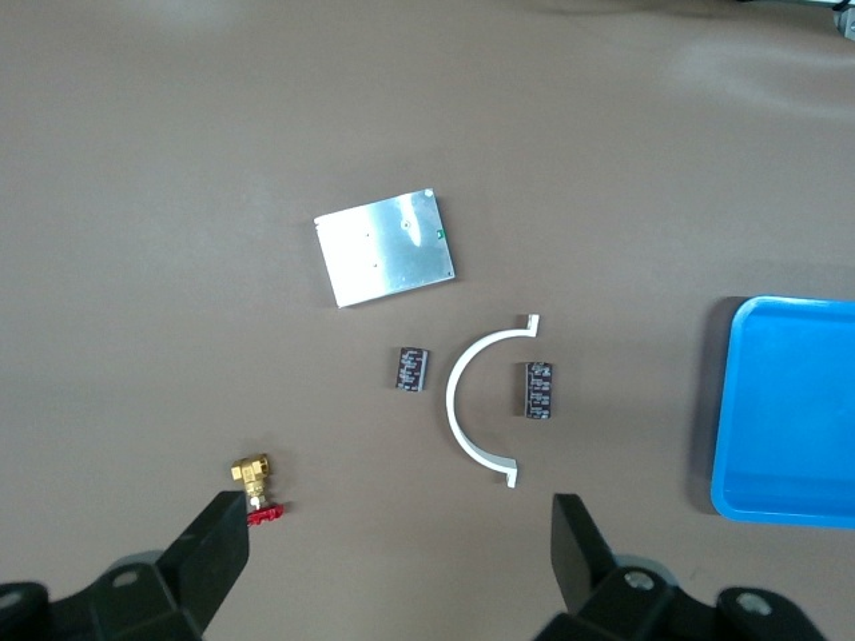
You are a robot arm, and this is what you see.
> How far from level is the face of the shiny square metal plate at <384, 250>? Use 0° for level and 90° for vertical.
1°.
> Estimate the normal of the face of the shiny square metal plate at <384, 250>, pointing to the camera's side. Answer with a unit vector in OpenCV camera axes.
[0.02, 0.08, -1.00]
